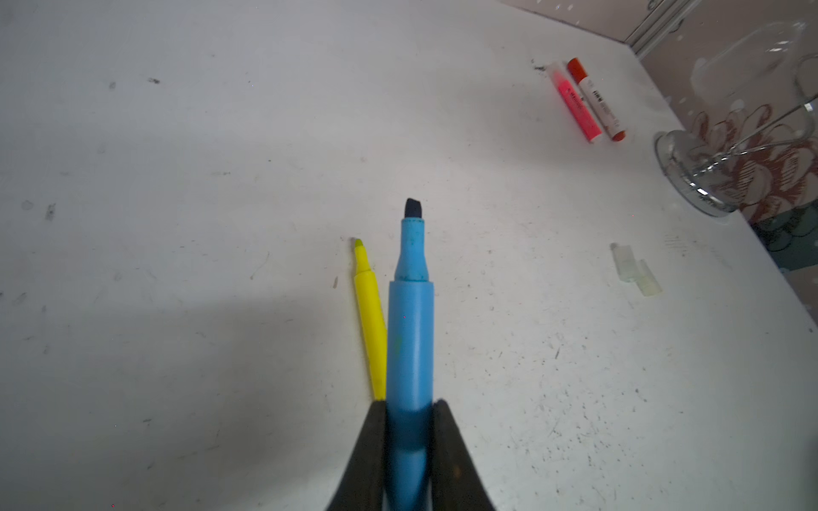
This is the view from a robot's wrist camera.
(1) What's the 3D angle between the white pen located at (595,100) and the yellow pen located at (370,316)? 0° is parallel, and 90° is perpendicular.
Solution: 7°
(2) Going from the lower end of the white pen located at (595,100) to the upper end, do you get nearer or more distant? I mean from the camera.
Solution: more distant
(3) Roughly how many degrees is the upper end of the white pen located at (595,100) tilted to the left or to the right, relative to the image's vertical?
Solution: to the left by 32°
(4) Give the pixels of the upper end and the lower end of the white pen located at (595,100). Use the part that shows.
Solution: (570,60) and (621,140)
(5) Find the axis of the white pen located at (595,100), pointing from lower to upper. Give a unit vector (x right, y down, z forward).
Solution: (-0.32, -0.91, 0.28)
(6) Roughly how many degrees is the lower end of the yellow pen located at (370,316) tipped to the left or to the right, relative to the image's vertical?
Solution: to the right by 9°
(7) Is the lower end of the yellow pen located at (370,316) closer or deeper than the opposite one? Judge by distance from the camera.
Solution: closer
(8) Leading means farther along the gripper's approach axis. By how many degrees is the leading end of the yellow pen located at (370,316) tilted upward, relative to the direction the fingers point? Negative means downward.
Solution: 41
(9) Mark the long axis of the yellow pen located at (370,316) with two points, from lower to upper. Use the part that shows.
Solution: (383,400) and (358,239)
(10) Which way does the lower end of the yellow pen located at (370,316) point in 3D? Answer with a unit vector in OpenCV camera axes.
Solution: (0.21, 0.91, -0.35)
